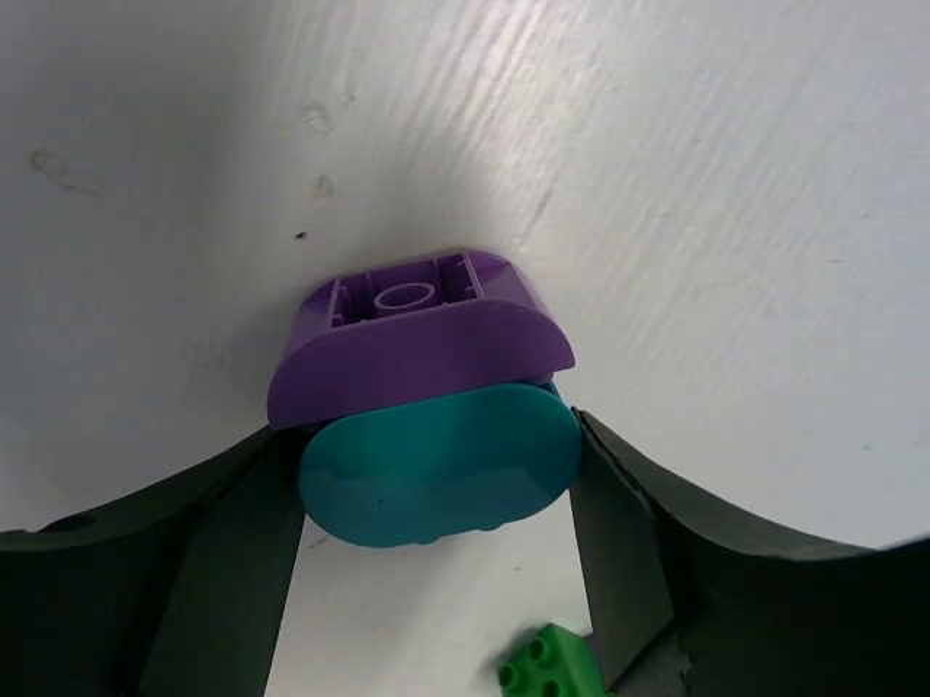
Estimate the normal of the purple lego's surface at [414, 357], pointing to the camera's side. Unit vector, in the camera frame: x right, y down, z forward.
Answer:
x=0.09, y=0.42, z=-0.90
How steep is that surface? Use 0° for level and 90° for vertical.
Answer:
6°.
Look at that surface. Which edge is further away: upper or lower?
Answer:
The lower edge.
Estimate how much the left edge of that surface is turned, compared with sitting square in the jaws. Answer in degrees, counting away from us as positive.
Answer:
-5
